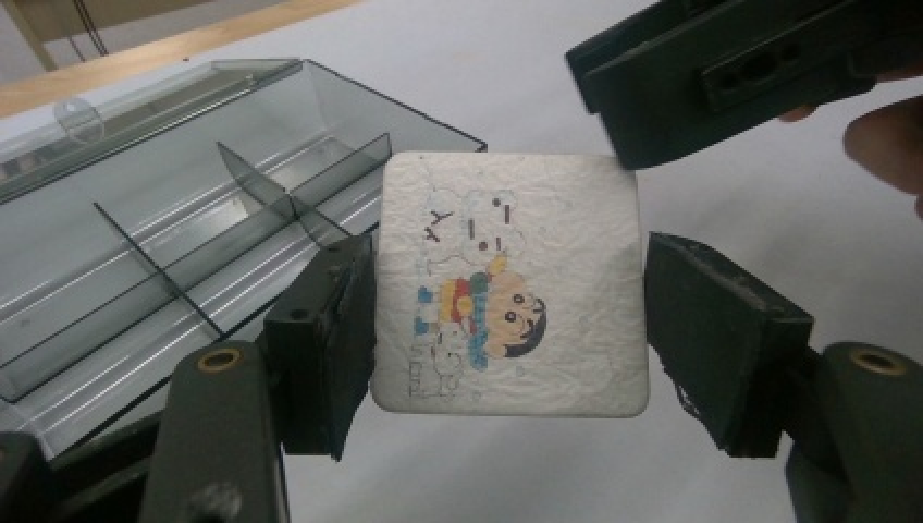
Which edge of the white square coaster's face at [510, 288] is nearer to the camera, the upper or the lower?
the lower edge

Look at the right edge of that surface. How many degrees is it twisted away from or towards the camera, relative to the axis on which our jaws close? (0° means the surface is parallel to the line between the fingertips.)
towards the camera by 1 degree

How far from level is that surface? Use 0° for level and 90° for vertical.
29 degrees

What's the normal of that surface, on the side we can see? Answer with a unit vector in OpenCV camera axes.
(-0.02, -0.23, -0.97)

